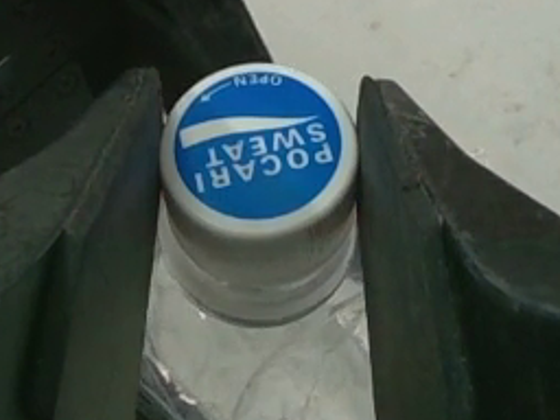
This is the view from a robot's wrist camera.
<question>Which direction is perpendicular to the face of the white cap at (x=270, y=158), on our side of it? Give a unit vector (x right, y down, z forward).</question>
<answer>x=-0.04, y=-0.26, z=-0.96</answer>
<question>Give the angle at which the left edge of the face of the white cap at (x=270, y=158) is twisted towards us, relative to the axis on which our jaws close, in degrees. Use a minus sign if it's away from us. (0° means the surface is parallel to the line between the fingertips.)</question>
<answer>-3</answer>
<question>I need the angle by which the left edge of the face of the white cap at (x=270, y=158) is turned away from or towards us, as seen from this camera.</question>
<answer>Away from us by 3°.</answer>
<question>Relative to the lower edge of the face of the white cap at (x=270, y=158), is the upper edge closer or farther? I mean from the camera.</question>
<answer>Farther.</answer>
